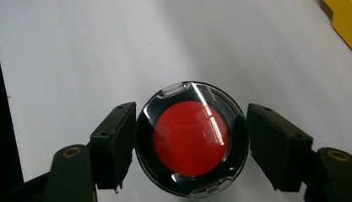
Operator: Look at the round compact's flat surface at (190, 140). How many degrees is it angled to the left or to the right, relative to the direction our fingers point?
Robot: 0°
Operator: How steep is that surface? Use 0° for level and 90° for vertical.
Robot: 6°
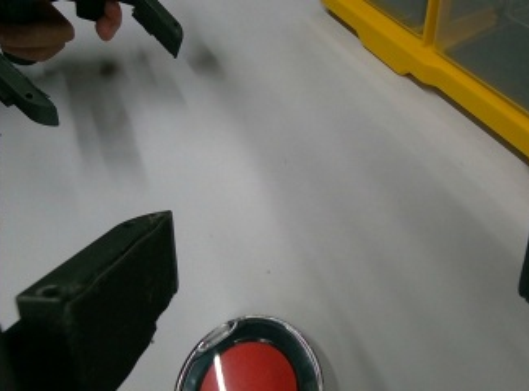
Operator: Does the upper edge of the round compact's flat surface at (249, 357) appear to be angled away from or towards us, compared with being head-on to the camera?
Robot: Away
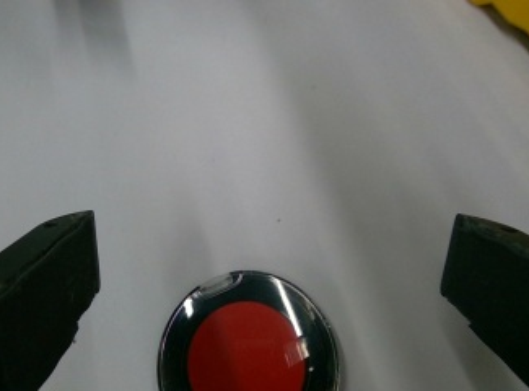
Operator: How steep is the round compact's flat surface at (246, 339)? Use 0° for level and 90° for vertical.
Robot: 2°
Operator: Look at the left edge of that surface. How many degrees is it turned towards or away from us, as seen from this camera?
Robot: 1° towards
